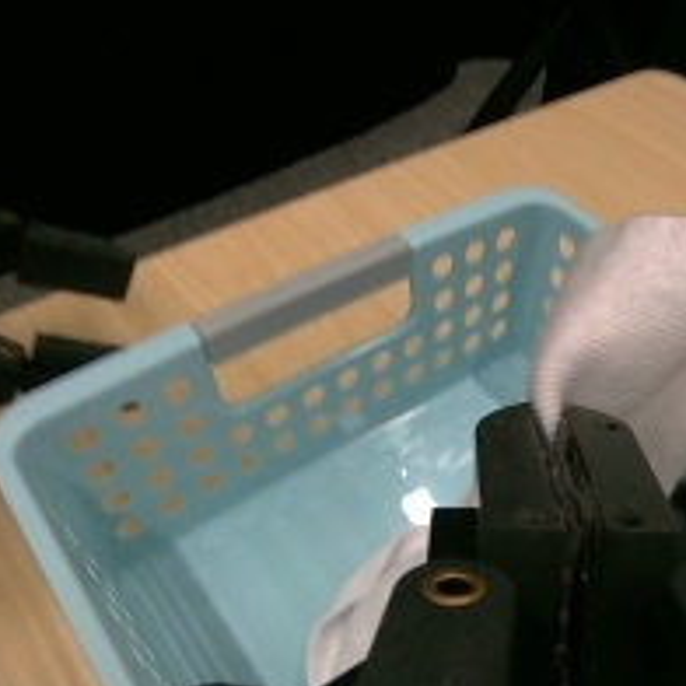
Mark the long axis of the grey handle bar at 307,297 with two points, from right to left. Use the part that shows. 411,251 and 200,344
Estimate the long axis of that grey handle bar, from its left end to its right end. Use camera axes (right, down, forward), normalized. (0.84, -0.42, 0.36)
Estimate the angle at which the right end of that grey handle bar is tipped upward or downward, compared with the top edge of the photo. 24 degrees up
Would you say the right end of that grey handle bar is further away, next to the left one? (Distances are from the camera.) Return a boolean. true
